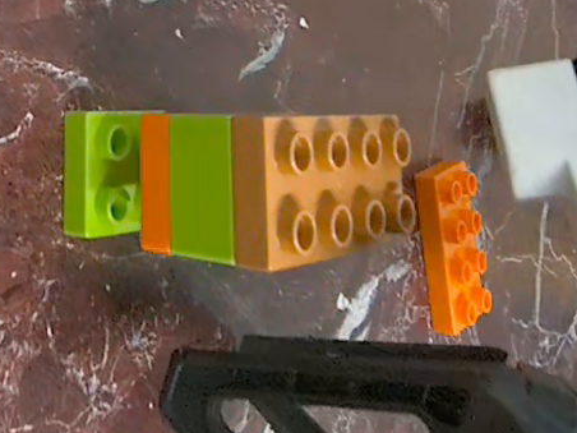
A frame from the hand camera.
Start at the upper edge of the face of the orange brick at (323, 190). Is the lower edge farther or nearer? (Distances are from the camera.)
farther
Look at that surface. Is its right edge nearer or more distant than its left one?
more distant
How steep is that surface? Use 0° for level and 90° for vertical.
4°
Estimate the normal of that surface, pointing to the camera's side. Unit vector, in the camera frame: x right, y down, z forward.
(0.80, 0.10, -0.59)
